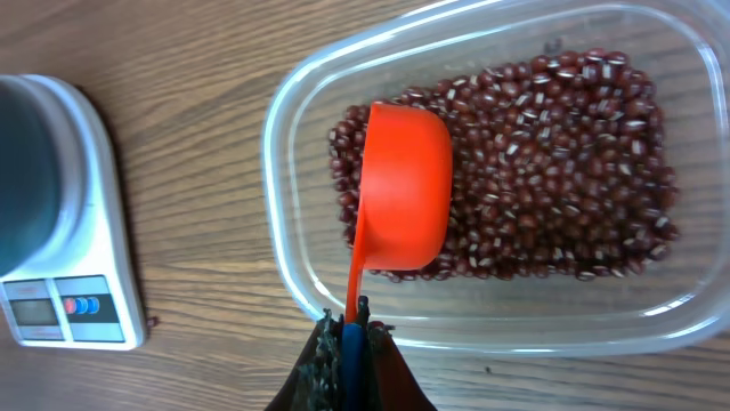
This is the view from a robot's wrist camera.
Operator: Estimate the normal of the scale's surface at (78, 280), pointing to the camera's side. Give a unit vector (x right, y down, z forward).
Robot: (-0.34, 0.16, -0.93)
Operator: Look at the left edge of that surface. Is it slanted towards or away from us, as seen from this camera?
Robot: away
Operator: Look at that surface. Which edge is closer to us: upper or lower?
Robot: upper
